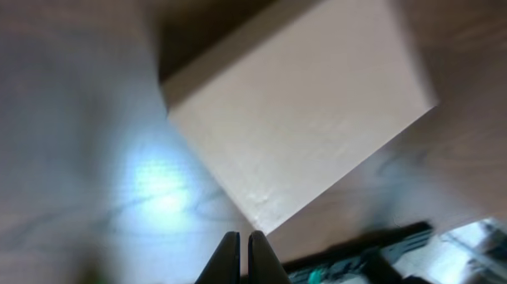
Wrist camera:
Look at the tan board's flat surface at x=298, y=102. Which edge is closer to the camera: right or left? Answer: Left.
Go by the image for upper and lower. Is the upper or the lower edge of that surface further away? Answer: Lower.
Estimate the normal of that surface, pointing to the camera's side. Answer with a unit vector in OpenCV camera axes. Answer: [0.43, 0.32, -0.84]
